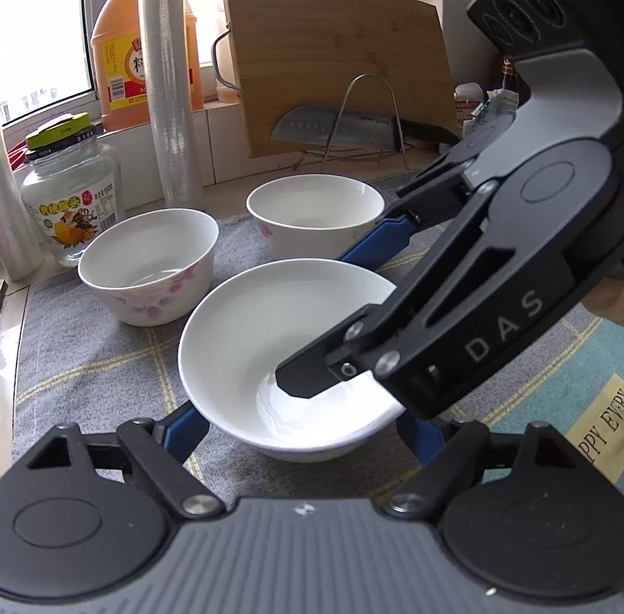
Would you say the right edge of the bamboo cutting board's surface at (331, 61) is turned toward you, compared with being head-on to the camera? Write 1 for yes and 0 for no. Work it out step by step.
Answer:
Normal (right, down, forward): (0.46, 0.30, -0.84)
Result: 0
